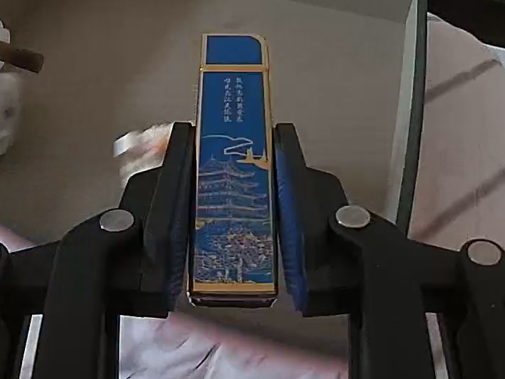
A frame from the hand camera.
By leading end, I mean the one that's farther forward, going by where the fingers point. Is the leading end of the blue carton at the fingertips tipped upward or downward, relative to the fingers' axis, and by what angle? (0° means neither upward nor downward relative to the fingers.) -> 23° up
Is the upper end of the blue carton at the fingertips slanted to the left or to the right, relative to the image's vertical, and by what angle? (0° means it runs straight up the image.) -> 0°
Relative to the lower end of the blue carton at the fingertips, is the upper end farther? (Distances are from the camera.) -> yes
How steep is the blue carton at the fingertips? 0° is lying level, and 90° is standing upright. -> 4°
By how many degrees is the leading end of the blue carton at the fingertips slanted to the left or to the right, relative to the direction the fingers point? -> 0°
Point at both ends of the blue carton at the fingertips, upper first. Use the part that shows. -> (233, 34) and (235, 306)
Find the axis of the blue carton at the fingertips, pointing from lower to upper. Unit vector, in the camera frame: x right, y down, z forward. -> [-0.03, -0.86, 0.52]
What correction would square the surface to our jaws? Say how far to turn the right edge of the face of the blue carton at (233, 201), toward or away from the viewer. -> turn it 2° toward the viewer
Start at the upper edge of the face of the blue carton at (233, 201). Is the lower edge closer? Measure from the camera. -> yes
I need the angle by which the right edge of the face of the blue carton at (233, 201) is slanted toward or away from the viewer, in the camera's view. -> 3° away
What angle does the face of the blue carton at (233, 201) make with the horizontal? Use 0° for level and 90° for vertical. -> 7°
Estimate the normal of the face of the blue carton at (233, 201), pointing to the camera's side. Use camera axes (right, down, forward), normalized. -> [0.08, -0.53, -0.84]
